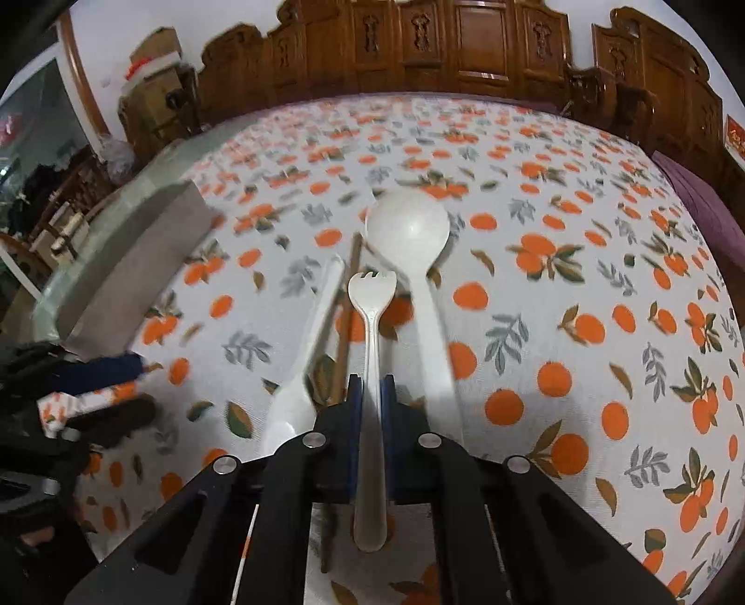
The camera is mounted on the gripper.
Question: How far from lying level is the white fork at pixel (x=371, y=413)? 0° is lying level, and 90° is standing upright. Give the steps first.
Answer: Ends: upper (x=372, y=271); lower (x=370, y=552)
Axis, lower to upper (right, down, forward): [0.00, -0.77, 0.63]
Up: [-0.15, -0.60, -0.79]
Result: 2 degrees.

